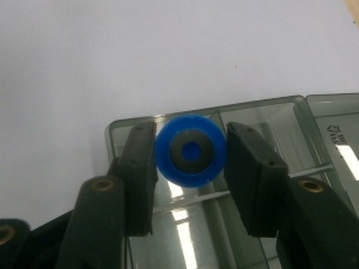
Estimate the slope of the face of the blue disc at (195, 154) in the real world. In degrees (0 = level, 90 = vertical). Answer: 34°
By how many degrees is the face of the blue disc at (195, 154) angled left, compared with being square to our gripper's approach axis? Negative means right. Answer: 8
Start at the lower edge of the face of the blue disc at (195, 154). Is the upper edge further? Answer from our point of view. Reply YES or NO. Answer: NO
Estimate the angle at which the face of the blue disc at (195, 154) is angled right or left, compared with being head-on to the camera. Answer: 1° left
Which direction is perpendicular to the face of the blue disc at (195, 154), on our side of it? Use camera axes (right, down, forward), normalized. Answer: [-0.08, 0.15, -0.98]
